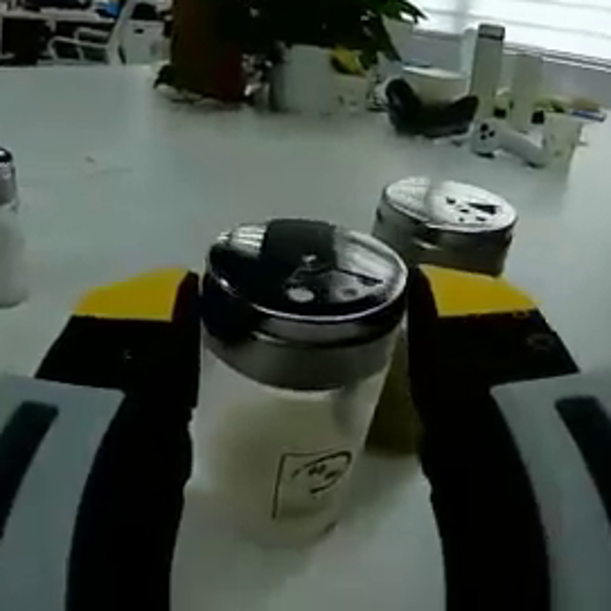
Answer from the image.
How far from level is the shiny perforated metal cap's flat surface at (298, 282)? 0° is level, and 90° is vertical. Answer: 1 deg.
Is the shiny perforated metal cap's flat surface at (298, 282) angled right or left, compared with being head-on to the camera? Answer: Right.
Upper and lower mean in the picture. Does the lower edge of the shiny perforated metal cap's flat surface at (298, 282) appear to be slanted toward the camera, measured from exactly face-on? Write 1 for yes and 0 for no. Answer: 1
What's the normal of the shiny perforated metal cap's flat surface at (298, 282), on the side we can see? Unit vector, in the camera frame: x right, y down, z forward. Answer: x=0.12, y=-0.80, z=-0.59
